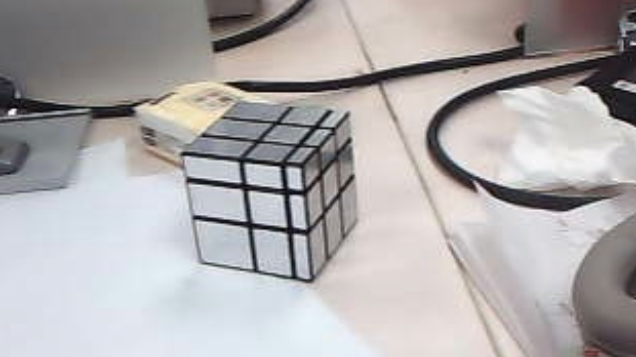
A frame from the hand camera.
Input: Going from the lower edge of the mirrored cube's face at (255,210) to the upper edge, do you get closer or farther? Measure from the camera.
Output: Closer.
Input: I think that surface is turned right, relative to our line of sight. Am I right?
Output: No.
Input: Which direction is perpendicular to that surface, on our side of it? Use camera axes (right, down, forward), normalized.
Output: x=-0.39, y=0.46, z=-0.80
